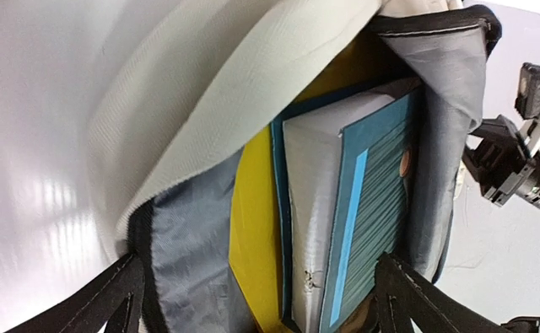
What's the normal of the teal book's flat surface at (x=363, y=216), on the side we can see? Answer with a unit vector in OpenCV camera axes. (0.63, 0.32, -0.71)
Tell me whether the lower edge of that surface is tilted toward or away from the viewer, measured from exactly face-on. Away.
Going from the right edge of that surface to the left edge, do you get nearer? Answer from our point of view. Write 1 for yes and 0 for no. 1
